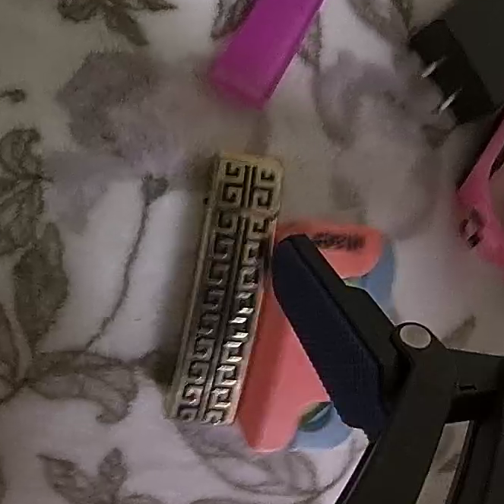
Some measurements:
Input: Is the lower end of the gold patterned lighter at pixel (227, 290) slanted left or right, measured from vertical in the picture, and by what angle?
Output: left by 12°
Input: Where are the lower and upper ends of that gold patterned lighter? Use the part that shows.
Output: (193, 422) and (251, 155)
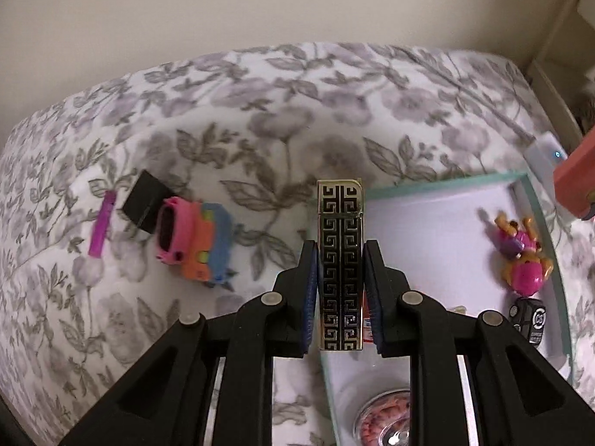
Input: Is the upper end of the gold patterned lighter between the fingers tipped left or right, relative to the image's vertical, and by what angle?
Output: 0°
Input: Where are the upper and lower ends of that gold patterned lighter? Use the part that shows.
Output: (340, 179) and (339, 350)
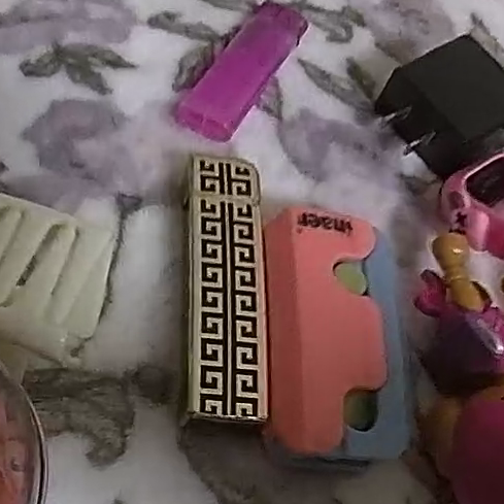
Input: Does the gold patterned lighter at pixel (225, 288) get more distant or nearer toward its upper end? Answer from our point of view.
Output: more distant
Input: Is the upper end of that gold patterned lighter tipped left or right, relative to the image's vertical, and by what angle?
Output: left by 2°
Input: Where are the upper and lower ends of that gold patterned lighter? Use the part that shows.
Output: (218, 154) and (227, 423)
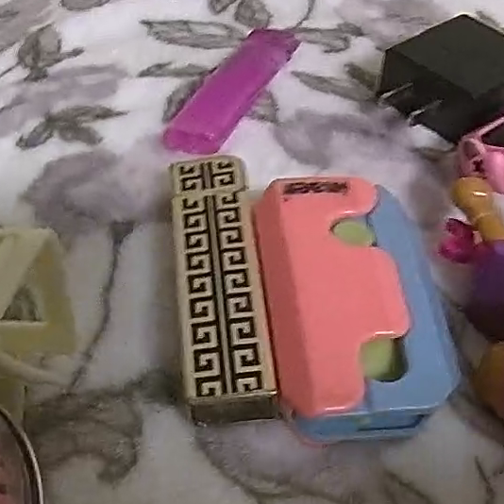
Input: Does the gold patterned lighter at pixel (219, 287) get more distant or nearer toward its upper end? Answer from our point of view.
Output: more distant
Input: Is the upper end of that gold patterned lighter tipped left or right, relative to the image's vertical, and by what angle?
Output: left by 7°
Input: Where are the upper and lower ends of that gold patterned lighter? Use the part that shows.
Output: (204, 155) and (235, 421)
